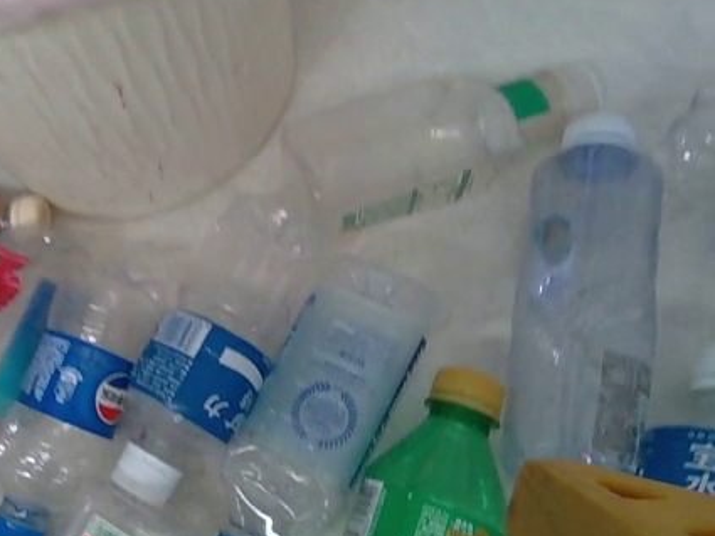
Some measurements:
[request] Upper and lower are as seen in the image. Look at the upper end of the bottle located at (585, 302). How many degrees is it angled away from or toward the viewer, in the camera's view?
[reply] 30 degrees away
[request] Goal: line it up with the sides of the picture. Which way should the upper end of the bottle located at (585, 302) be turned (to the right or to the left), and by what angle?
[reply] turn it 7 degrees left
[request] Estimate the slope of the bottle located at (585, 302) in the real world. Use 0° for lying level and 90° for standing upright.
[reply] 5 degrees
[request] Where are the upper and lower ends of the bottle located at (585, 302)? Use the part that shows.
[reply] (607, 115) and (563, 491)
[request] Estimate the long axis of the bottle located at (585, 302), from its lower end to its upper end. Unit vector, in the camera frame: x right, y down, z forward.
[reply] [0.23, -0.86, 0.46]
